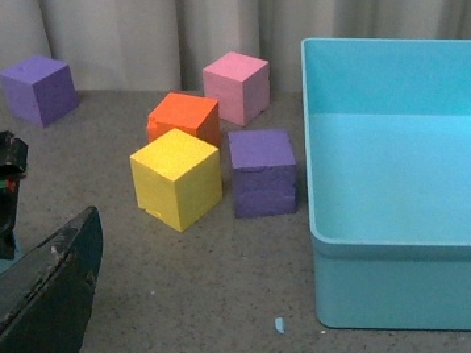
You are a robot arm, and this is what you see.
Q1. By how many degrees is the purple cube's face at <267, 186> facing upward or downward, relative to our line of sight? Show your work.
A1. Normal (right, down, forward): x=0.06, y=0.61, z=-0.79
Result: Down by 39 degrees.

